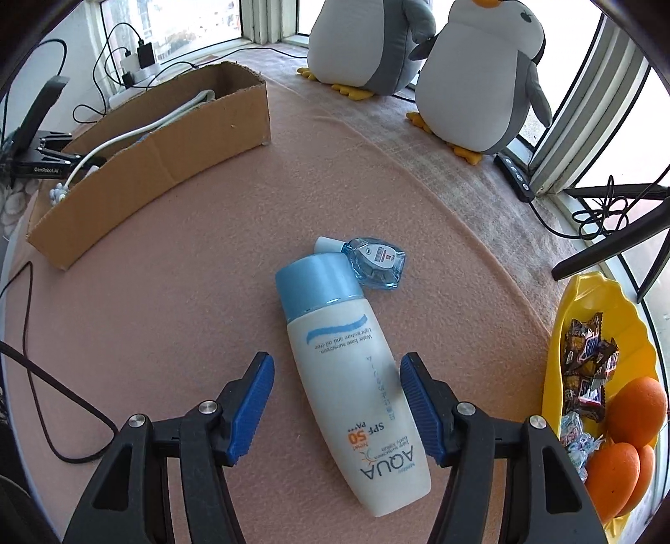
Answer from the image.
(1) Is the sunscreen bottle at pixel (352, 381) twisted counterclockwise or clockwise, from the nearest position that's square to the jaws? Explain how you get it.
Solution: Ends: upper (305, 249); lower (401, 509)
Axis, lower to upper (right, down, forward): [-0.33, -0.87, 0.36]
Fingers: [0.00, -0.18, 0.98]
Result: CCW.
